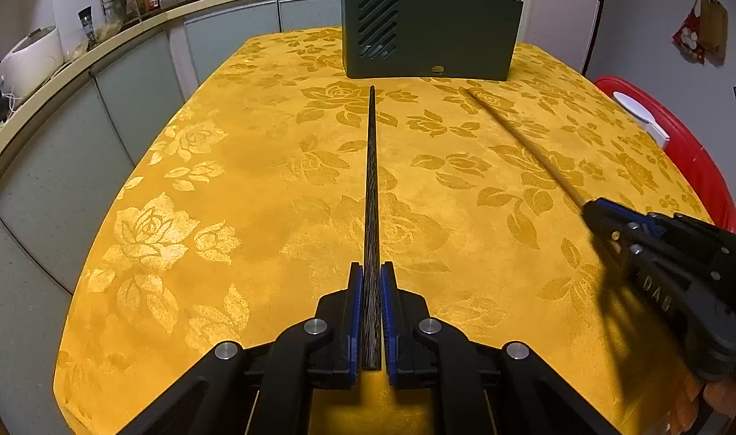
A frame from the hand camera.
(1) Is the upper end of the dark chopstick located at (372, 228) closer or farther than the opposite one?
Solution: farther
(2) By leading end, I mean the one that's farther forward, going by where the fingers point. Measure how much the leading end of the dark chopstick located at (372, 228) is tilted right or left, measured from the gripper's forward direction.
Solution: right by 1°
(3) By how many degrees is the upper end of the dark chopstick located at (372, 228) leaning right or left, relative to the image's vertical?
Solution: 0°
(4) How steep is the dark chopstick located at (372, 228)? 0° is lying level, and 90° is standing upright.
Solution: 2°
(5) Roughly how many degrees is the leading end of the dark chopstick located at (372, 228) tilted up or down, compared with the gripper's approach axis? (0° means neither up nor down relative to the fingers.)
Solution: up by 30°
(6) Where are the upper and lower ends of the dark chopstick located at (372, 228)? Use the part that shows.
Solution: (371, 85) and (372, 370)
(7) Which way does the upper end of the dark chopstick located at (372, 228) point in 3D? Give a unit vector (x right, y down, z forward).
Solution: (0.01, -0.75, 0.66)
